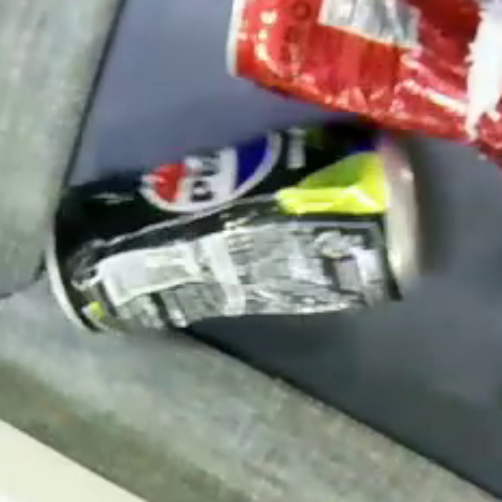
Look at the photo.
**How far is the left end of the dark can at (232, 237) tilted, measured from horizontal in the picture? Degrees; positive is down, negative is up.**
11

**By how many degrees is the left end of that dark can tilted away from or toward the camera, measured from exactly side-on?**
25° away from the camera.

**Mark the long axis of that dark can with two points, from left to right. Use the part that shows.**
(48, 275) and (416, 202)

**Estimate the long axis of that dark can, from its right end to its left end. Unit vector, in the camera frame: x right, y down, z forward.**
x=-0.91, y=0.17, z=0.38

